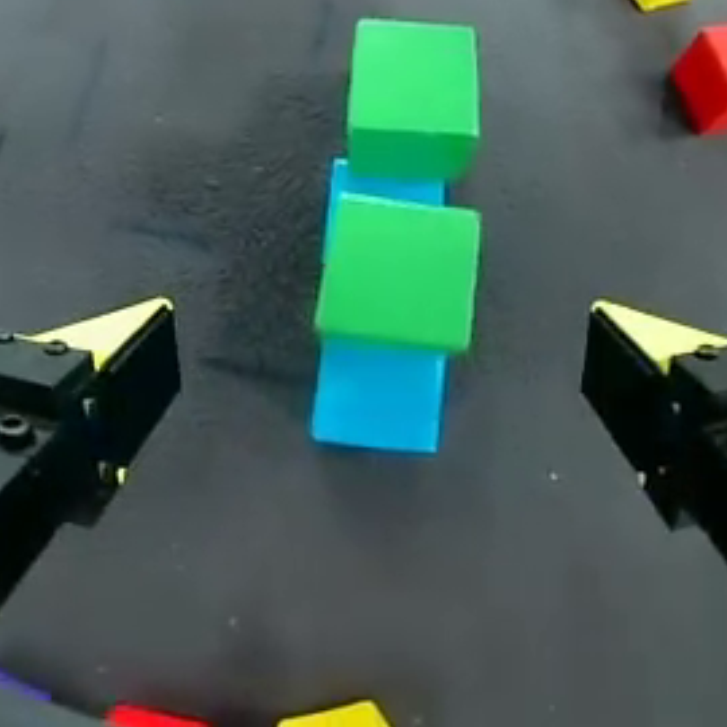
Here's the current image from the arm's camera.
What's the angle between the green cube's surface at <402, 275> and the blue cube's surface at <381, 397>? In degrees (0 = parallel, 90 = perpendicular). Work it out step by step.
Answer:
Normal (right, down, forward): x=0.00, y=-0.04, z=-1.00
Other normal: x=-0.01, y=0.01, z=-1.00
Result: 3 degrees
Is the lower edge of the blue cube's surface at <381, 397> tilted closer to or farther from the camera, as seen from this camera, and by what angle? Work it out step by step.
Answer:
Normal (right, down, forward): x=-0.01, y=0.01, z=-1.00
Result: 4 degrees farther
